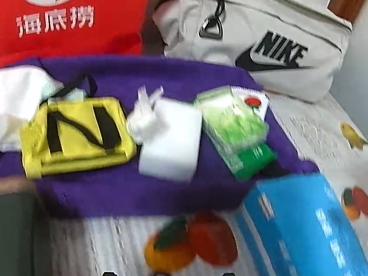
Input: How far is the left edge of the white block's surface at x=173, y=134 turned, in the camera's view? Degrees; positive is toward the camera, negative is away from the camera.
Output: 16
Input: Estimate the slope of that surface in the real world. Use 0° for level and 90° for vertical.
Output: 5°
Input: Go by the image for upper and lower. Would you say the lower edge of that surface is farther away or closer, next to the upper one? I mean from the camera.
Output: closer
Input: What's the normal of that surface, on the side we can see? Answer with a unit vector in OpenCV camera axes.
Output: x=0.24, y=-0.63, z=-0.74
